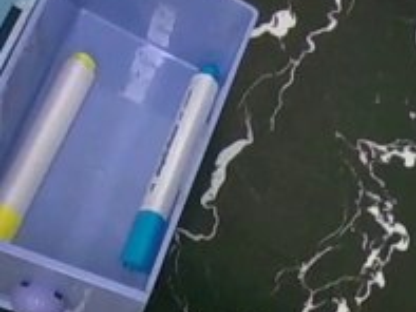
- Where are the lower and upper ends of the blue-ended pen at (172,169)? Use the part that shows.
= (132,270) and (212,67)
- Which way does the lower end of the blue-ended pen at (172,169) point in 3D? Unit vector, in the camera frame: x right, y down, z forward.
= x=-0.35, y=0.82, z=-0.46
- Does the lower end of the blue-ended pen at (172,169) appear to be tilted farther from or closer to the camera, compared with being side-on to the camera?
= Closer to the camera.
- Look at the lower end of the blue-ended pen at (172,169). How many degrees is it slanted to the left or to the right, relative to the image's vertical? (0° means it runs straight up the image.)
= 22 degrees to the left.
